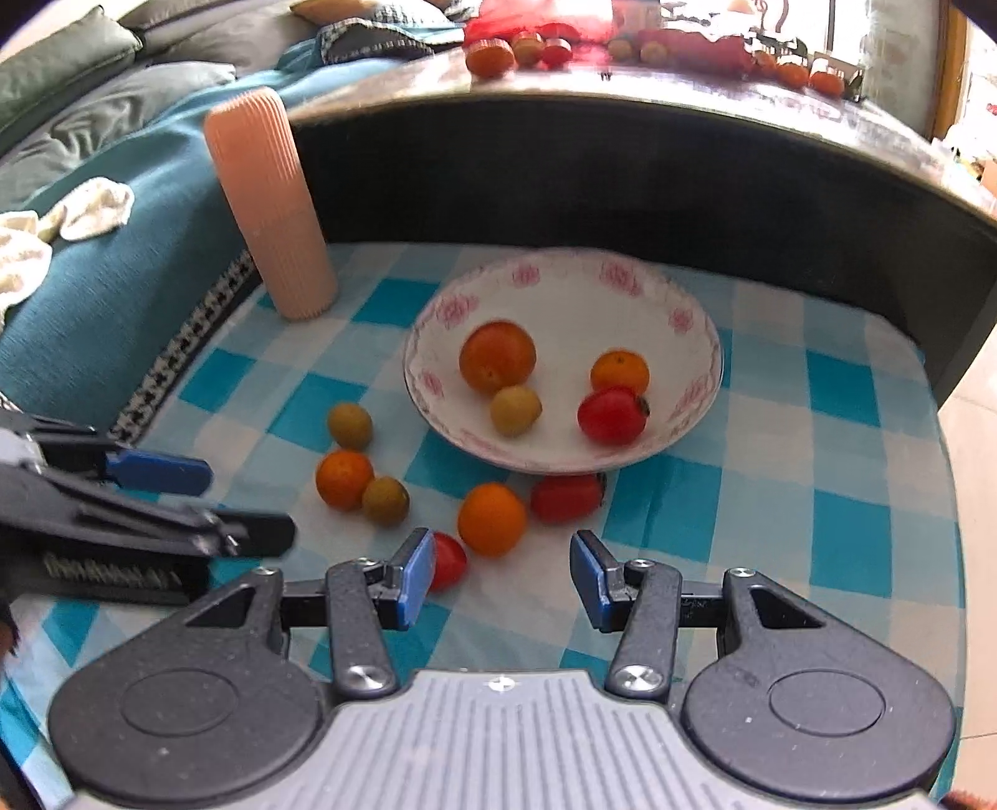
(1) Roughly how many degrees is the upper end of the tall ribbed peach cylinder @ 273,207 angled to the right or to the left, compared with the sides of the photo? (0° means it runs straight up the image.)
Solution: To the left by 21°
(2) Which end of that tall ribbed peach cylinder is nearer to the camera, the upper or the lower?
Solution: The upper end
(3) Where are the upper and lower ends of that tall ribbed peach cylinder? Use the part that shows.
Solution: 236,97 and 318,316
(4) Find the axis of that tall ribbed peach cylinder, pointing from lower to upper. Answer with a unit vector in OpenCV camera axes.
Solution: x=-0.07, y=-0.62, z=-0.78
